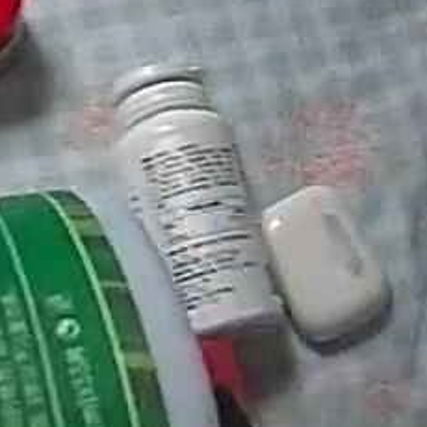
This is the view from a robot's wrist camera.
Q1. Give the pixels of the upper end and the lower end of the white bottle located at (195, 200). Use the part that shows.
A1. (145, 64) and (242, 337)

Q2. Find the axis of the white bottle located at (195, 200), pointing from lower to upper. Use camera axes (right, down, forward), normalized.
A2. (-0.33, -0.90, 0.28)

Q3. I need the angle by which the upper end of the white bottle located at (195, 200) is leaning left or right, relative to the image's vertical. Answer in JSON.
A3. {"direction": "left", "degrees": 20}

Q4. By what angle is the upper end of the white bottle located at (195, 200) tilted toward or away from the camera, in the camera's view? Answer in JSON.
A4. {"direction": "away", "degrees": 17}

